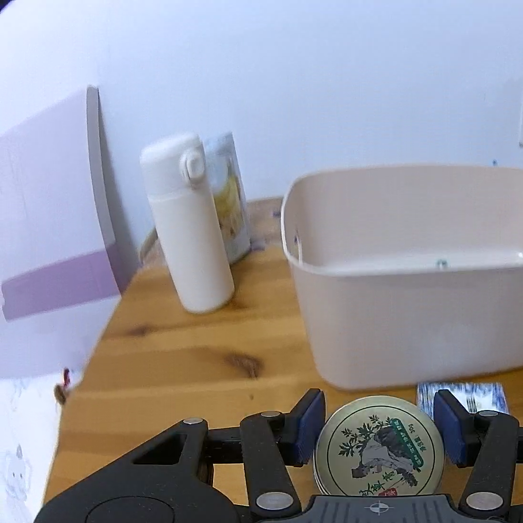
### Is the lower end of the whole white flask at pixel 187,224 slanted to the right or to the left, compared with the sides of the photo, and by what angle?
13° right.

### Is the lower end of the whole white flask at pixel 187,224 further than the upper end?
Yep.

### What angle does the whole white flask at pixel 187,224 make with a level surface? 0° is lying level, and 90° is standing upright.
86°.

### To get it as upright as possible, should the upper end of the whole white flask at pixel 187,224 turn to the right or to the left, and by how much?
Turn it 2° left.

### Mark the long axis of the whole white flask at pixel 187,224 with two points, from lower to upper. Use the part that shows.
211,311 and 171,136

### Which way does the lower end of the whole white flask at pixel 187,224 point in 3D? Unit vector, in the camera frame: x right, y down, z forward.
[0.14, 0.84, 0.53]

